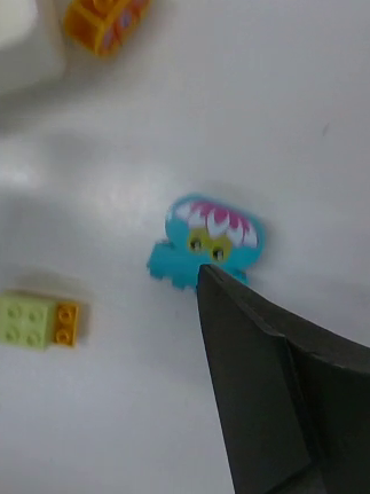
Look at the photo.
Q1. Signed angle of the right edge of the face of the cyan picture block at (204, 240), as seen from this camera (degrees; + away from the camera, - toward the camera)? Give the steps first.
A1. Normal (right, down, forward): x=-0.09, y=0.04, z=-1.00
Result: -3

